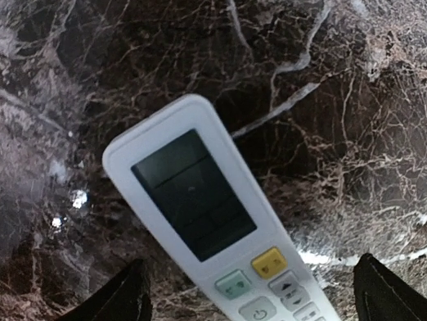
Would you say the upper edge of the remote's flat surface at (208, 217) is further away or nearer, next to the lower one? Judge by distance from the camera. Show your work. Normal (right, down, forward): x=0.16, y=0.22, z=-0.96
Result: nearer
